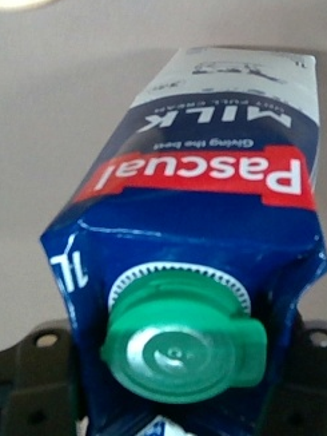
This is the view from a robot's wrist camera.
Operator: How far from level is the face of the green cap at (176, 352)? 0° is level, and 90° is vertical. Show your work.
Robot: Normal (right, down, forward): x=-0.18, y=0.54, z=-0.82
Up: x=-0.18, y=0.42, z=-0.89
Result: 8 degrees.
